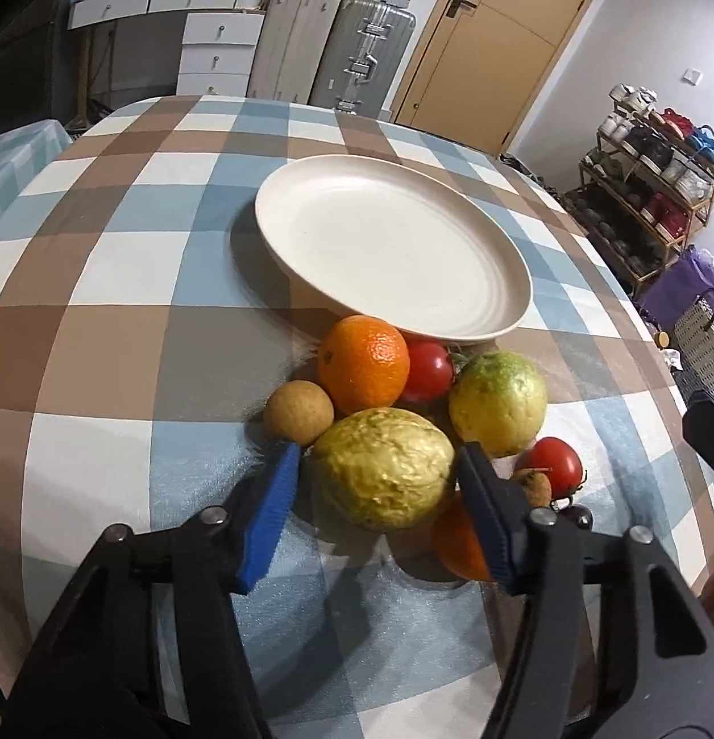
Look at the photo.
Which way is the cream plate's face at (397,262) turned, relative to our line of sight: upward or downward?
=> up
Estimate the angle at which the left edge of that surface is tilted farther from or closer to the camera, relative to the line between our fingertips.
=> 18° closer
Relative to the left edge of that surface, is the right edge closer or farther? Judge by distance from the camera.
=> farther
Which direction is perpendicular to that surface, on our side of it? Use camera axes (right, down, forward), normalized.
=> (0.27, -0.51, -0.82)
